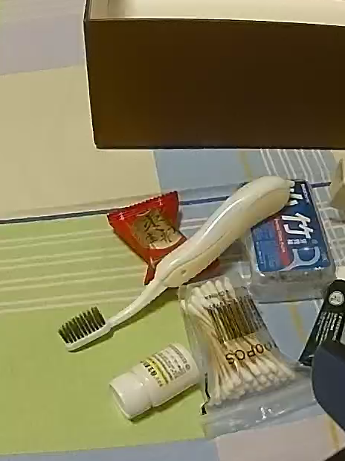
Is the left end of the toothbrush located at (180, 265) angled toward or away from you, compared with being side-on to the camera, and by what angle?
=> Toward me by 5 deg.
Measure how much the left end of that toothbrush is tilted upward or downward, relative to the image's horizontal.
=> Downward by 39 deg.
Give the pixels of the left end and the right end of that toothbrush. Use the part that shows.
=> (70, 352) and (288, 175)
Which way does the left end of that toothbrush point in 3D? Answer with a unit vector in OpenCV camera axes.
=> x=-0.77, y=0.62, z=-0.12
